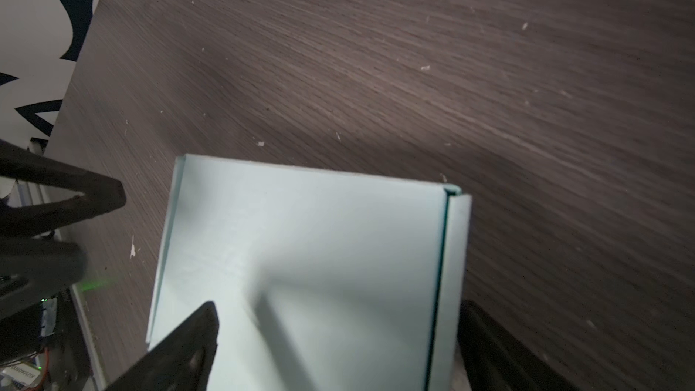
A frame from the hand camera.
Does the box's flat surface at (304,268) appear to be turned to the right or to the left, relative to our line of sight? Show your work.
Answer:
Normal (right, down, forward): [-0.42, -0.06, -0.91]
Result: Left
